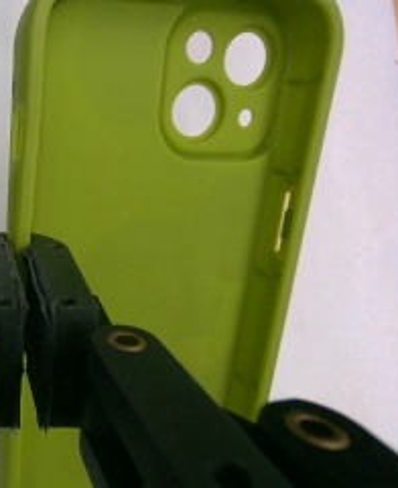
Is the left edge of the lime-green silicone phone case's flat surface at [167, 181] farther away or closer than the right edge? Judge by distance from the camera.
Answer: closer
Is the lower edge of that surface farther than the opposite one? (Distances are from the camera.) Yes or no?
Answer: yes
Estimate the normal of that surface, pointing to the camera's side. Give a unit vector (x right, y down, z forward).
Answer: x=0.50, y=0.26, z=-0.83
